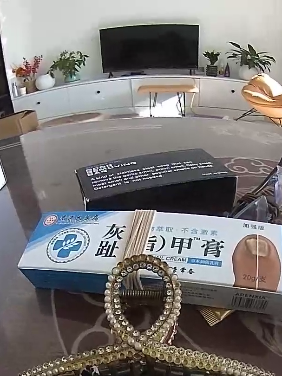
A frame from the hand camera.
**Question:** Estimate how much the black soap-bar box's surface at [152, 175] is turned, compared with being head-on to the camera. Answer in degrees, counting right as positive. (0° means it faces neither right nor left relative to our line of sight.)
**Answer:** -5

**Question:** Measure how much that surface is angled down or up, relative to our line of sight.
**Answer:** 63° up

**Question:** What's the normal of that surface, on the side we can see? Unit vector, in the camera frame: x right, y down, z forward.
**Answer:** (-0.07, -0.87, -0.48)

